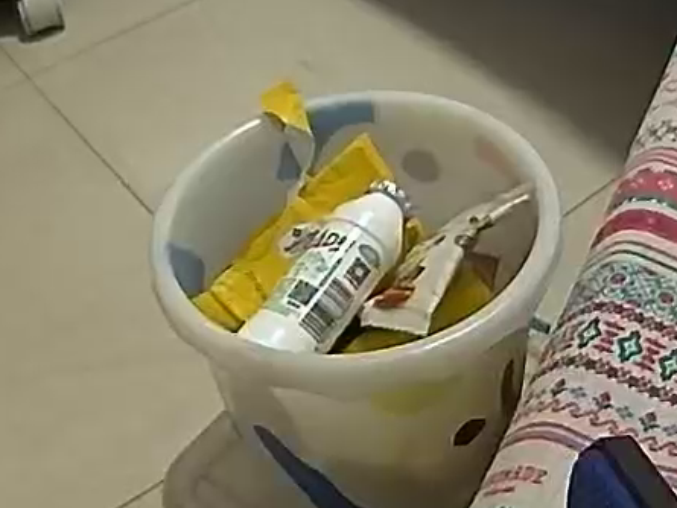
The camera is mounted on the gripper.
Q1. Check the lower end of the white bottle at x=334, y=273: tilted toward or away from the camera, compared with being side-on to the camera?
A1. toward

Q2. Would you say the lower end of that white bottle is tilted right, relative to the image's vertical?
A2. no

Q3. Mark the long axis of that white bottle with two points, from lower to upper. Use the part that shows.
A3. x=272, y=360 and x=396, y=186

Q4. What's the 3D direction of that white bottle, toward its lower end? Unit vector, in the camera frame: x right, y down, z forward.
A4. (-0.50, 0.70, -0.51)

